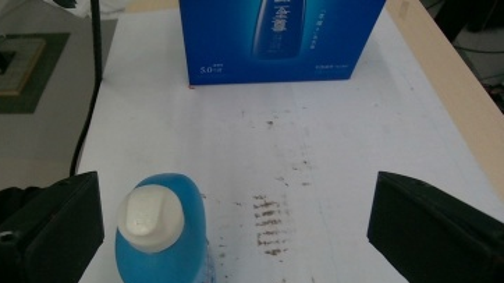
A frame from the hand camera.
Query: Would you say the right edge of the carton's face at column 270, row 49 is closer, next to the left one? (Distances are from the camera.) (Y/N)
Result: N
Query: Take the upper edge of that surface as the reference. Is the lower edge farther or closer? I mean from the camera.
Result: Farther.
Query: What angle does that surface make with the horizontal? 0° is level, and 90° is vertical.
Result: 89 degrees.
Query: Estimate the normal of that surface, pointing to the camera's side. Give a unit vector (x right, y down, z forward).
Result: x=0.08, y=0.80, z=-0.60
